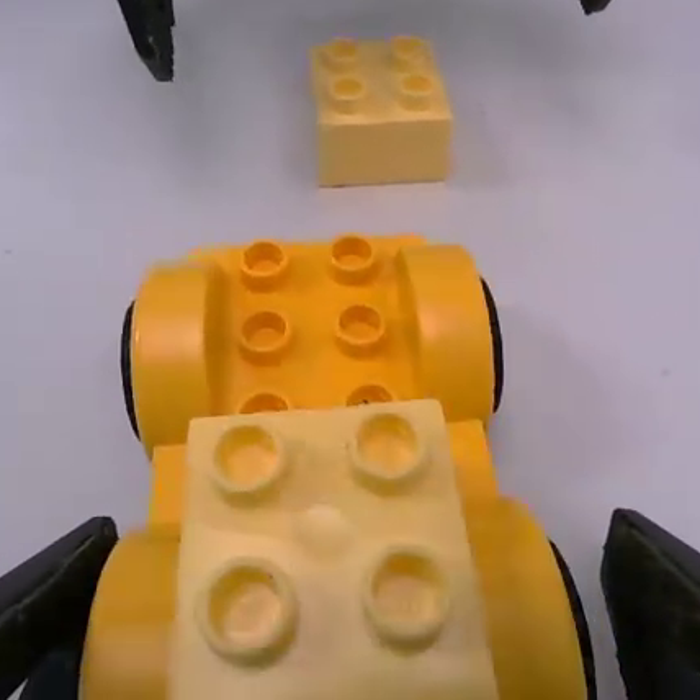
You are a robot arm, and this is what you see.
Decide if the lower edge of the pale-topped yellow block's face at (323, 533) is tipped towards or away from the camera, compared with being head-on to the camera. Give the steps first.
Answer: Normal (right, down, forward): [-0.01, -0.62, -0.78]
Result: Towards
